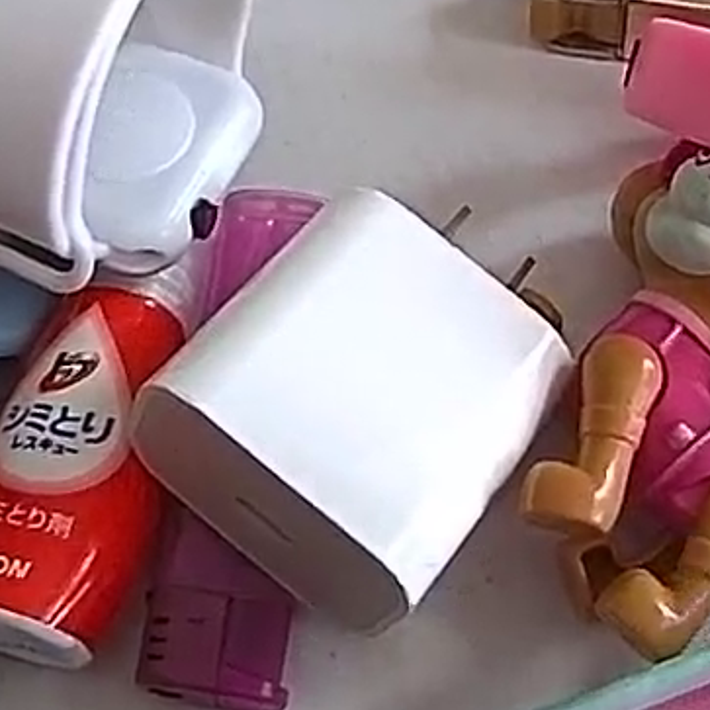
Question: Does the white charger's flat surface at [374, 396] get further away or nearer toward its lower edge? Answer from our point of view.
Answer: nearer

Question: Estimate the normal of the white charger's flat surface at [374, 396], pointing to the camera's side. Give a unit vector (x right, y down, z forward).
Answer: x=0.31, y=-0.37, z=-0.87

